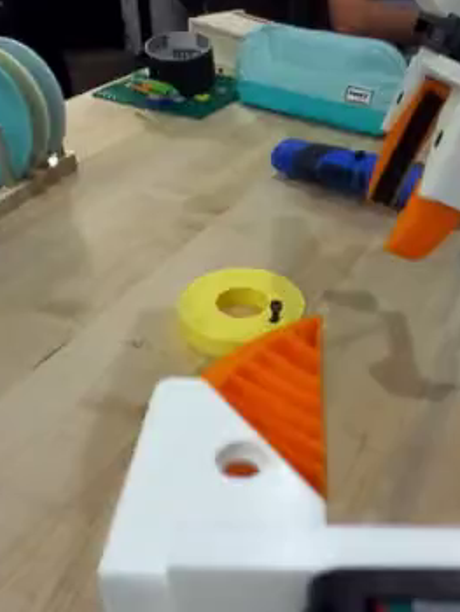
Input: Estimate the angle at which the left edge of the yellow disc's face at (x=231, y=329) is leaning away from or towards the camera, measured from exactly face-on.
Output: Away by 3°.
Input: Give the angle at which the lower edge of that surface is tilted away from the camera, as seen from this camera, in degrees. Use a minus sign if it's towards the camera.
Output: -51
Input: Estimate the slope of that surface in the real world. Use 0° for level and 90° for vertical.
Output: 1°.
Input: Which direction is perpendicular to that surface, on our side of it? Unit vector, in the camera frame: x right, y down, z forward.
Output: x=-0.03, y=-0.80, z=-0.59
